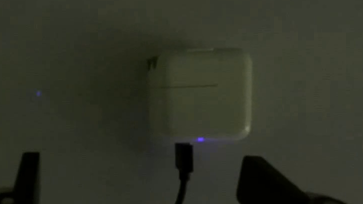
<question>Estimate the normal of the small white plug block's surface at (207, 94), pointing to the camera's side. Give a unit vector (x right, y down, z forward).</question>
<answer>x=0.25, y=0.01, z=-0.97</answer>
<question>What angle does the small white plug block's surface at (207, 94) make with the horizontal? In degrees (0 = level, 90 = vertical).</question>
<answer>3°</answer>
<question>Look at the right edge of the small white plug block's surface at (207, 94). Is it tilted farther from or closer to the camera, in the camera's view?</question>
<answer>farther from the camera</answer>
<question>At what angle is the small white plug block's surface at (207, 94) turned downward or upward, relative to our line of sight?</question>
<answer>0°</answer>
